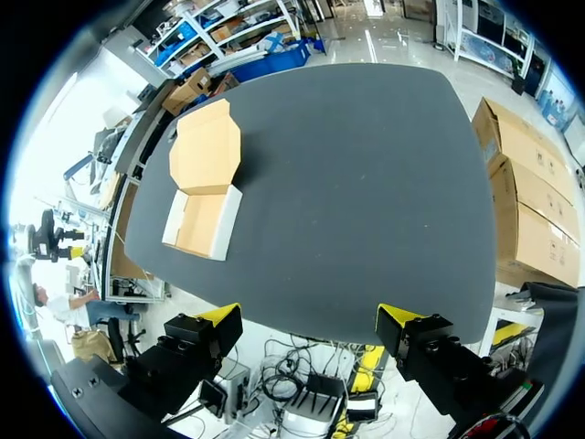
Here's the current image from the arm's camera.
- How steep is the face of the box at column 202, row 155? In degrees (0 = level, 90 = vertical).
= 31°
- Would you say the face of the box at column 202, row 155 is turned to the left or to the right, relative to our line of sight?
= to the left
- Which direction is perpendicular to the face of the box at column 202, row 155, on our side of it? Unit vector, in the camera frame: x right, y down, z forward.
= [-0.41, 0.24, -0.88]
